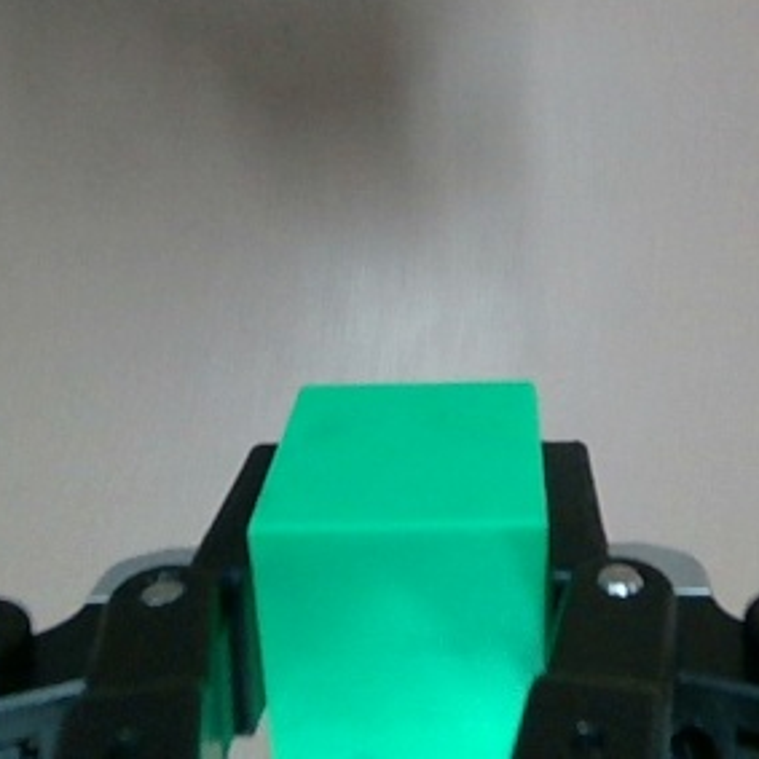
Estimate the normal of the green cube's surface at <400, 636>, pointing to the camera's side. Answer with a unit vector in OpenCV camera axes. [-0.10, 0.35, -0.93]
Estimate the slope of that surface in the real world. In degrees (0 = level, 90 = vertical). 8°
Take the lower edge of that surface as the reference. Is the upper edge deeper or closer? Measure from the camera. closer
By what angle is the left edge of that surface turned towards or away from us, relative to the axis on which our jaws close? 0°
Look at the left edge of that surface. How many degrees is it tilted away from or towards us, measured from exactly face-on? 5° away
